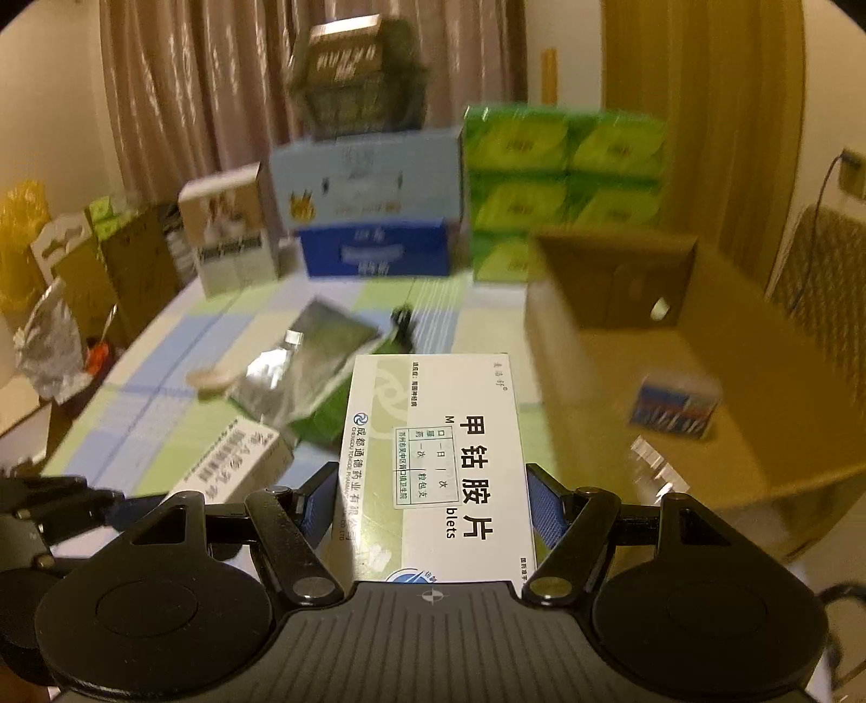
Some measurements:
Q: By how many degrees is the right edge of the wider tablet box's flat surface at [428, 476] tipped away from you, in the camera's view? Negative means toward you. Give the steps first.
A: Normal (right, down, forward): [-0.03, -0.67, -0.75]
Result: -2
